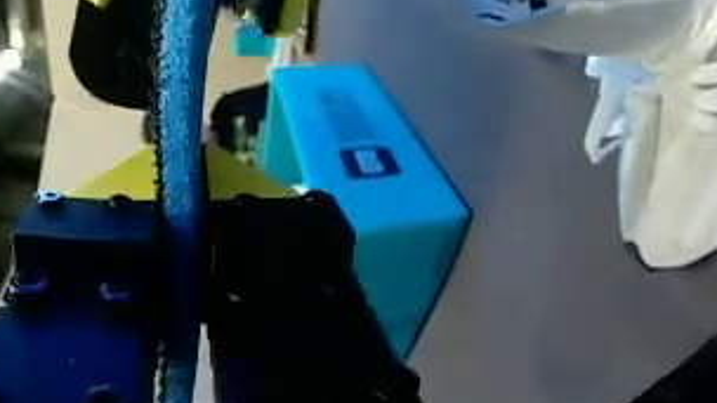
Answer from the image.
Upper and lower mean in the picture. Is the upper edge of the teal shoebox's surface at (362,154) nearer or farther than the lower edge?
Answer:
farther
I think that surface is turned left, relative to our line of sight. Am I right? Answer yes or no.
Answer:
no
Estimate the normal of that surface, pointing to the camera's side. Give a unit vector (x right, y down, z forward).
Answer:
[0.15, -0.79, -0.60]
